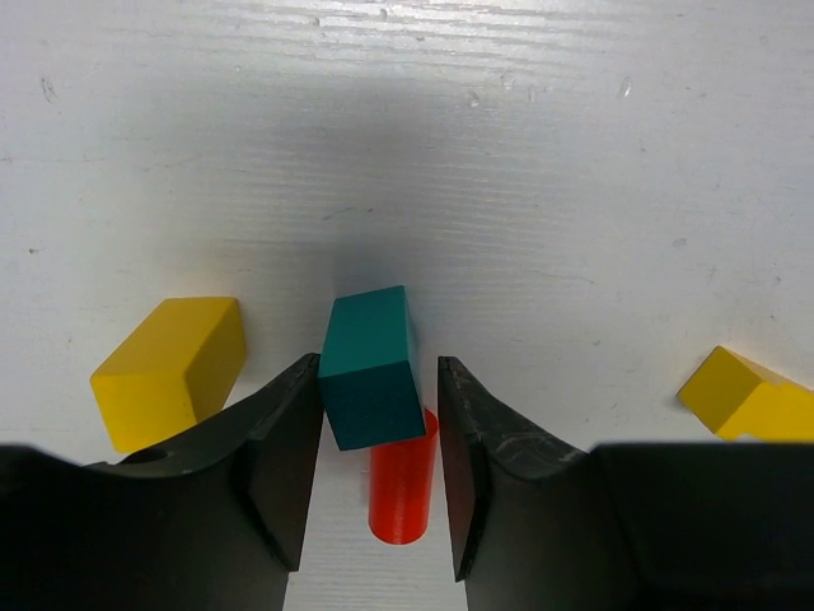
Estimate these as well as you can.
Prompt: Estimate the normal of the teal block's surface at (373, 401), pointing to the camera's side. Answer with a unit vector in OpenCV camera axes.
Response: [0.08, 0.35, -0.93]

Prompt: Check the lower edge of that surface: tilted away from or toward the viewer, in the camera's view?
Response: Away

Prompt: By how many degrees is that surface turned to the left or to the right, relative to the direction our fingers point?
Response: Right by 5 deg

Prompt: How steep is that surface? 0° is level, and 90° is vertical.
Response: 5 deg

